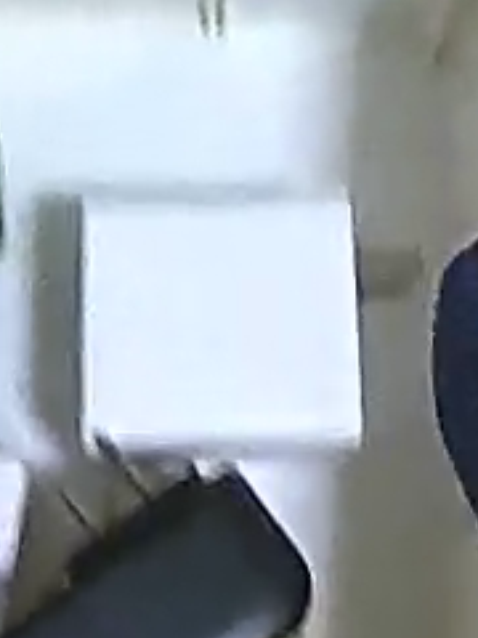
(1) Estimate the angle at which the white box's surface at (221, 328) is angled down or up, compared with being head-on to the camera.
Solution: 15° up
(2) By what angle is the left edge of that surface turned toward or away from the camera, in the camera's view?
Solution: 3° toward
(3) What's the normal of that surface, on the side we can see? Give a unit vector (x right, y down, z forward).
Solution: (0.06, -0.26, -0.96)
